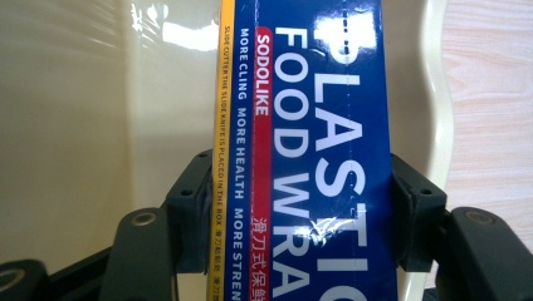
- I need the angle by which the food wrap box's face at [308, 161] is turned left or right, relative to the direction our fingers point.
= 3° right.
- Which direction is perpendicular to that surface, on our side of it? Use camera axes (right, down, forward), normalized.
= x=0.04, y=-0.12, z=-0.99
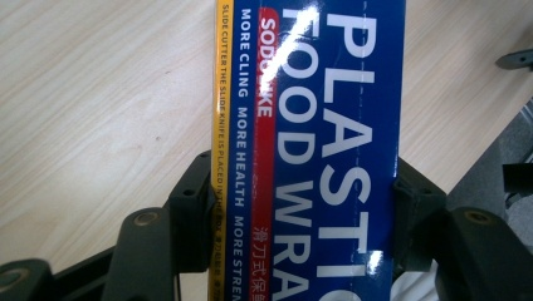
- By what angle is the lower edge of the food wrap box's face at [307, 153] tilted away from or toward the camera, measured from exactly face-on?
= 3° away.
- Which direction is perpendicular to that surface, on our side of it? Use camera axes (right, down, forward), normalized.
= x=0.07, y=0.04, z=-1.00
